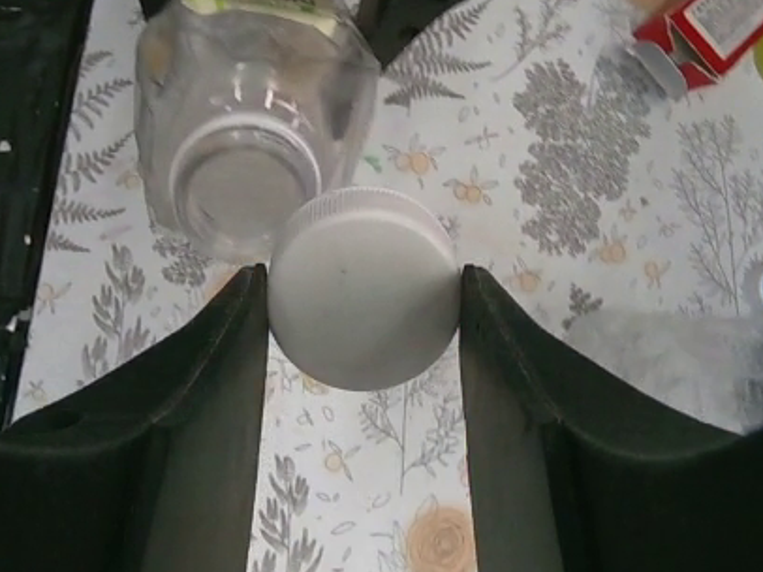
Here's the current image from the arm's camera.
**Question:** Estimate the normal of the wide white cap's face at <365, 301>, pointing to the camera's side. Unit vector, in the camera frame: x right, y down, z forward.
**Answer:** x=0.04, y=0.44, z=-0.90

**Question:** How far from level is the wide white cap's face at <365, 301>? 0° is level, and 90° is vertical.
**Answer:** 29°

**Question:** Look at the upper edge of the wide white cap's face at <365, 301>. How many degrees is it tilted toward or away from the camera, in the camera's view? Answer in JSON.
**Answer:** {"direction": "toward", "degrees": 27}

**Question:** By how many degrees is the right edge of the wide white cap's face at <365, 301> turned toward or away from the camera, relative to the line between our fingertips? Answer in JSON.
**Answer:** {"direction": "away", "degrees": 2}

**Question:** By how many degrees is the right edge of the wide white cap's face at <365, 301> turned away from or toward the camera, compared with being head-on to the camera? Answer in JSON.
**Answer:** {"direction": "away", "degrees": 1}

